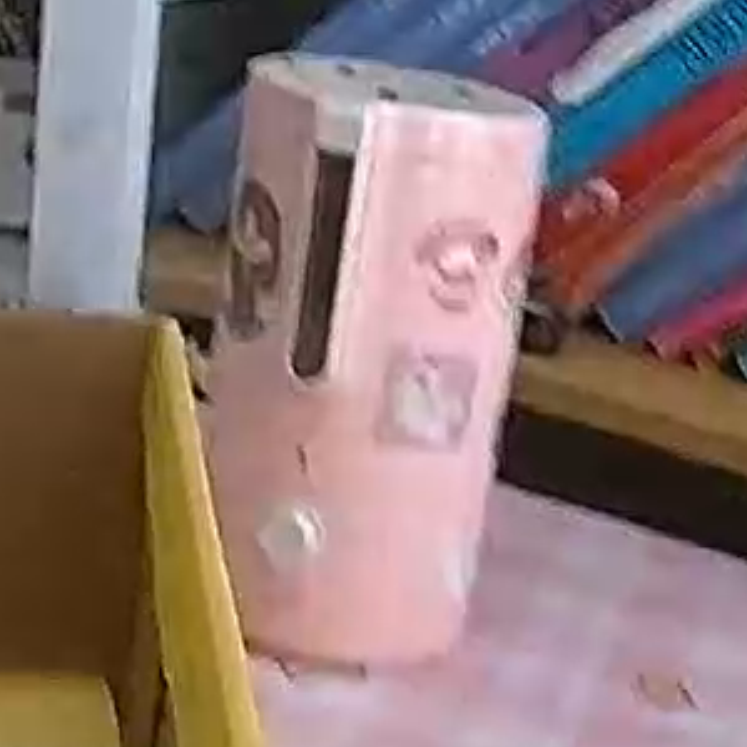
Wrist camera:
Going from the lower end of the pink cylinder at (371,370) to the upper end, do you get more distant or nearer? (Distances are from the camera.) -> nearer
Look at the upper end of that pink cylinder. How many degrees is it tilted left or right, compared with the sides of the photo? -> 7° right
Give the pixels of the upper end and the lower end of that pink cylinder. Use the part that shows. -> (407,68) and (328,673)
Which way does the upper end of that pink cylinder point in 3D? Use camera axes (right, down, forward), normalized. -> x=0.14, y=-0.95, z=-0.28
